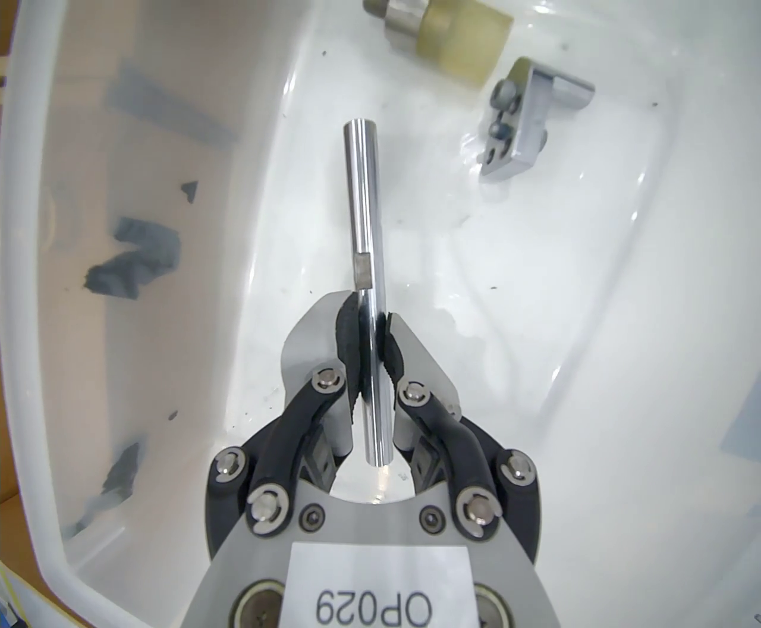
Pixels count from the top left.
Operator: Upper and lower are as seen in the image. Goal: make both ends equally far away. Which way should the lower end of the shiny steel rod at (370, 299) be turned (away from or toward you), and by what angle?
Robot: turn it toward me by 6 degrees
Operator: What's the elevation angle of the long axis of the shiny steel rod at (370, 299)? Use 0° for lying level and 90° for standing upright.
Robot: 2 degrees
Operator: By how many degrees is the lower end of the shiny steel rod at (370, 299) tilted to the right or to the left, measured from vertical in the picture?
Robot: right by 3 degrees
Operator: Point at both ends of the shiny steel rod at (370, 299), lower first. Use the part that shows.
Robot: (380, 467) and (359, 118)
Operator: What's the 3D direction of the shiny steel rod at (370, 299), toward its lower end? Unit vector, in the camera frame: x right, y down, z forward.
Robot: (0.05, 0.99, 0.13)
